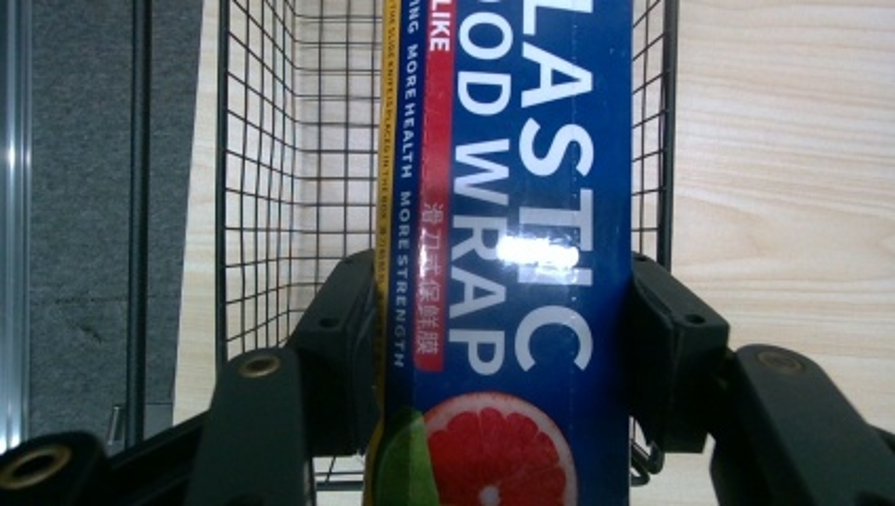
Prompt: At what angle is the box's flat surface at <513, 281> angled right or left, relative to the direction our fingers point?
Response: 6 degrees right

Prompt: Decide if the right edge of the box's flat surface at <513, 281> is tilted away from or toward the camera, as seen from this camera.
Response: away from the camera

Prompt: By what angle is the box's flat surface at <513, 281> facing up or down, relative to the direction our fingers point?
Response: 22 degrees up

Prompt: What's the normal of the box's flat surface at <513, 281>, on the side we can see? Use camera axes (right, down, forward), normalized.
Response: [0.09, -0.08, -0.99]

